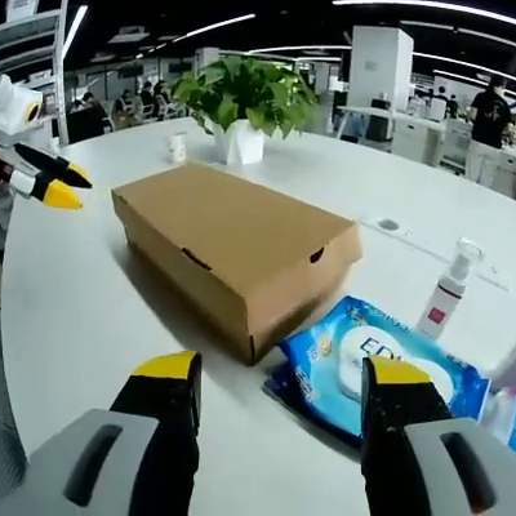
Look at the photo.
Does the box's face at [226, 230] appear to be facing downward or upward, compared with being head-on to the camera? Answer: Upward.
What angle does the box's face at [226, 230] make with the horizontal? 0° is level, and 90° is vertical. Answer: 0 degrees.
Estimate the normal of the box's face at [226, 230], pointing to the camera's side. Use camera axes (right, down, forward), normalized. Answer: x=-0.01, y=-0.80, z=-0.60
